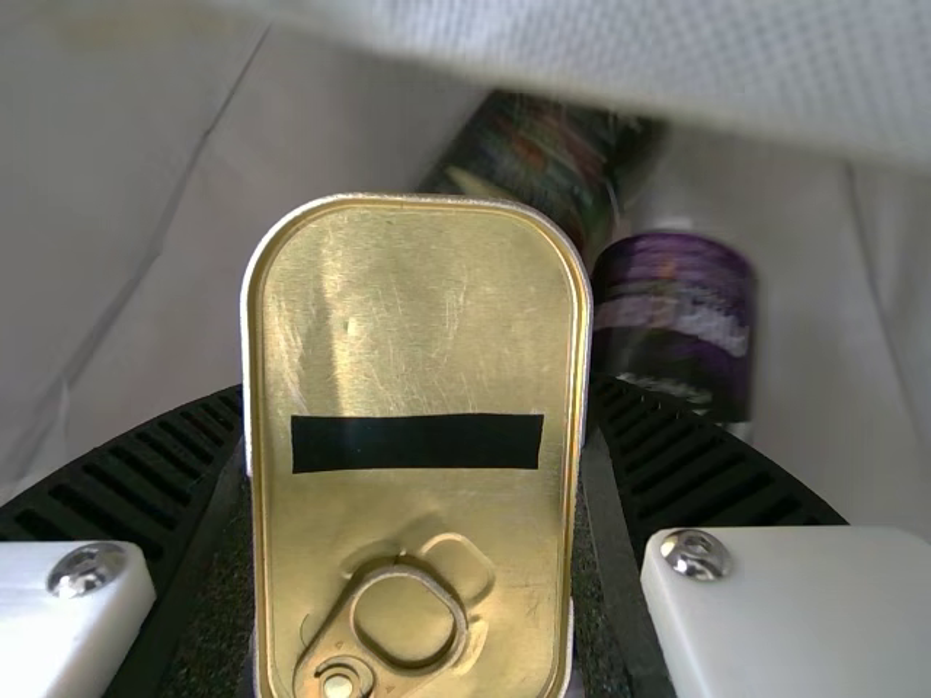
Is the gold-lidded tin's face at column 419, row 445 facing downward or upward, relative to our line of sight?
downward
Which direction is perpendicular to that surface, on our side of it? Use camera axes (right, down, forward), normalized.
x=0.10, y=0.08, z=-0.99
